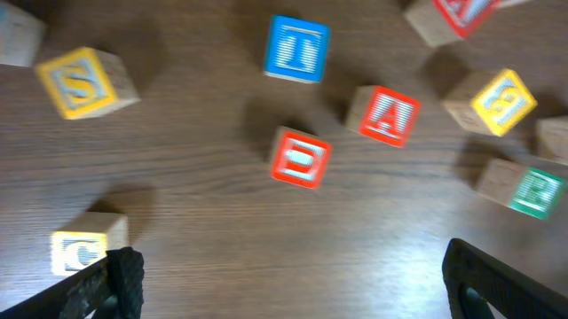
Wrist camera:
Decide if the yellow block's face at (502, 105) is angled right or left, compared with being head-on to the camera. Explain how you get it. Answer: Normal (right, down, forward): x=0.09, y=0.24, z=-0.97
Result: right
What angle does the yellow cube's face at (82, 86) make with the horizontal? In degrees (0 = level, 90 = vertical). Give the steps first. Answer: Normal (right, down, forward): x=0.08, y=0.23, z=-0.97
Up: x=0.08, y=0.22, z=-0.97
Result: 1 degree
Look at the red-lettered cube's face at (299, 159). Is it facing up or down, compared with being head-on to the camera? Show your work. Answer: Normal (right, down, forward): x=0.08, y=0.23, z=-0.97
Result: down
